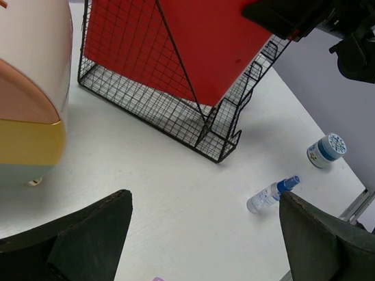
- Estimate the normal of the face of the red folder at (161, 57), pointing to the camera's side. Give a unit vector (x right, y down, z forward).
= (-0.02, 0.82, -0.57)
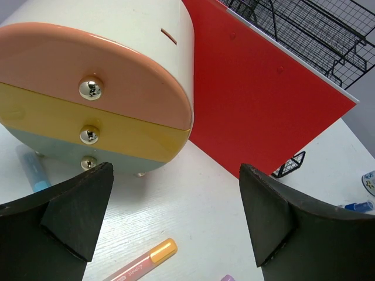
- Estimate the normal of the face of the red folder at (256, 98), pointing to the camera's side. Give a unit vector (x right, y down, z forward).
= (-0.41, 0.52, -0.75)
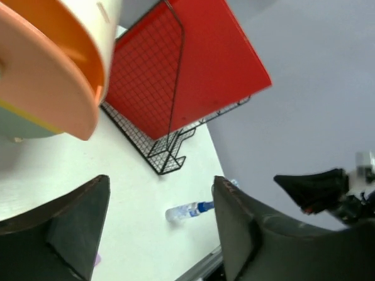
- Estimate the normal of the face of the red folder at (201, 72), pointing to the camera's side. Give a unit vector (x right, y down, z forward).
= (-0.05, 0.76, -0.65)
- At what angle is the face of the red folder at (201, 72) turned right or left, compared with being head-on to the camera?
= 1° left
